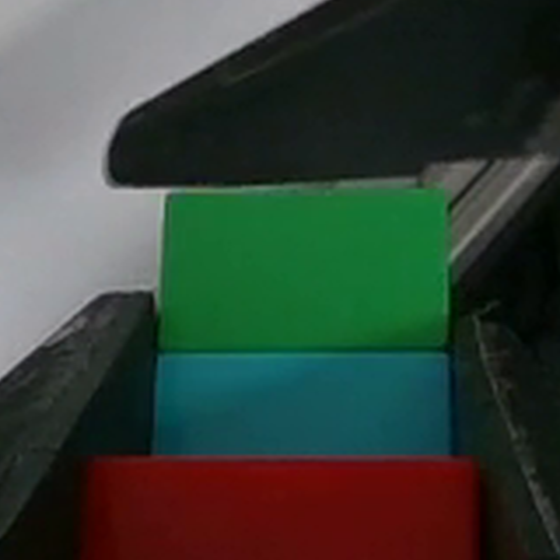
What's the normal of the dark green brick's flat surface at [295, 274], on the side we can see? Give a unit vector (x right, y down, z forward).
[-0.02, -0.33, -0.94]
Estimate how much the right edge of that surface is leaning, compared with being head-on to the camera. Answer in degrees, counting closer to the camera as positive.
1
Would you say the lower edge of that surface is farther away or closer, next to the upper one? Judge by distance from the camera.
closer
